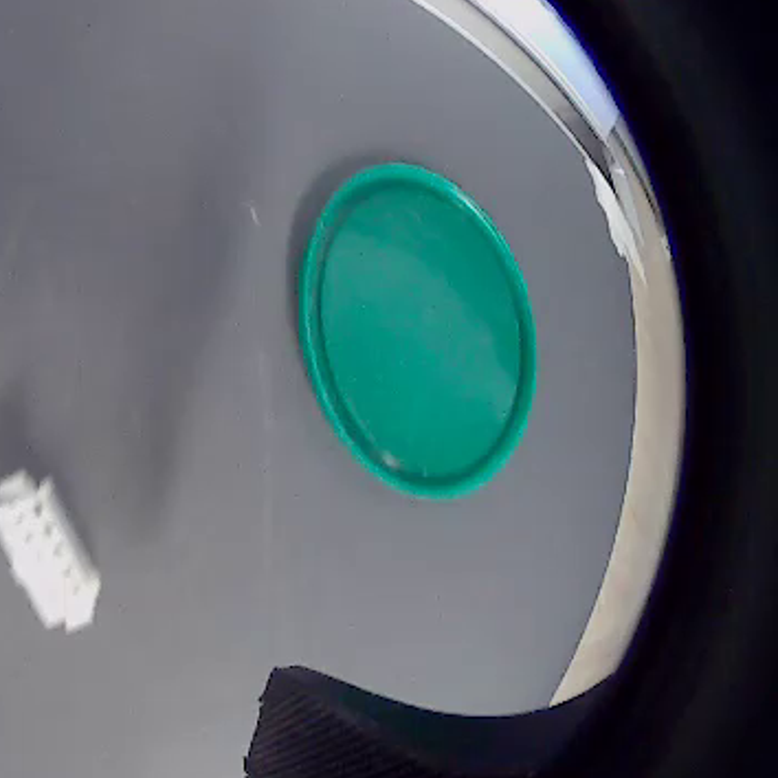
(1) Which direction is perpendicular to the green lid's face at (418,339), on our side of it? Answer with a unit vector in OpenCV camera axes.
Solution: (0.49, -0.09, -0.87)
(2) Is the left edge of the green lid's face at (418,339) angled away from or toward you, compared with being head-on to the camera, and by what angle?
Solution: 33 deg toward
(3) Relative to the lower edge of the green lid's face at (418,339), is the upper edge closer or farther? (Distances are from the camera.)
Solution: farther
